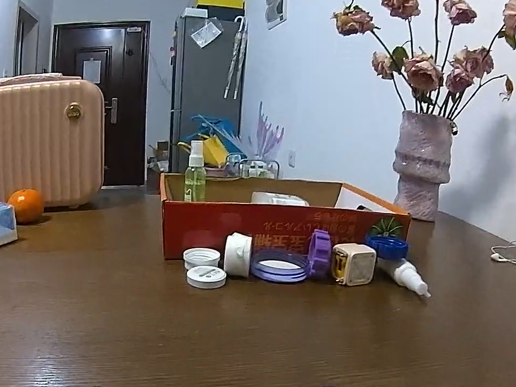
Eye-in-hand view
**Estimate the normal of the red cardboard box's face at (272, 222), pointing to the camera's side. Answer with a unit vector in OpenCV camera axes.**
(0.22, 0.23, -0.95)

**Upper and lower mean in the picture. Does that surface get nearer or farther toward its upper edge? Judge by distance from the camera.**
nearer

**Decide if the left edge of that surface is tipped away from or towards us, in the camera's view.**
towards

